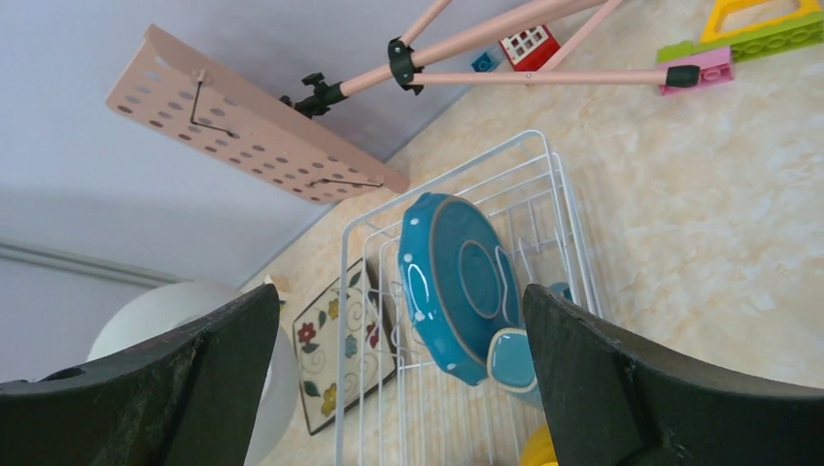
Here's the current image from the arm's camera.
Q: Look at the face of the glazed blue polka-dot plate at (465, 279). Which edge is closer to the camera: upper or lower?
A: lower
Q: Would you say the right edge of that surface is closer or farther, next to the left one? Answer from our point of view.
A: farther
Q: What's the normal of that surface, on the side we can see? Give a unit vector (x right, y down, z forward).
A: (0.76, -0.30, -0.57)
